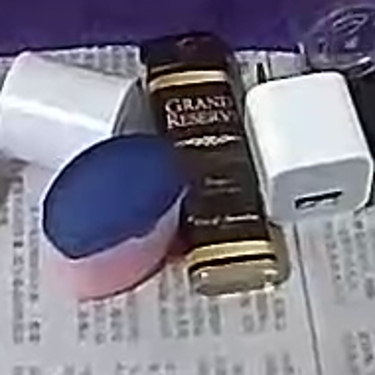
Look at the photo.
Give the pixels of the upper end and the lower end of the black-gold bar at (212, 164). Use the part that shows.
(180, 33) and (244, 296)

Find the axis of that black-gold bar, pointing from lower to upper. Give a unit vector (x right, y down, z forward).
(-0.18, -0.82, 0.54)

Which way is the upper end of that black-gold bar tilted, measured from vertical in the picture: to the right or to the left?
left

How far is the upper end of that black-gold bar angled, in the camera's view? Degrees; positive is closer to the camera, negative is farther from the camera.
-34

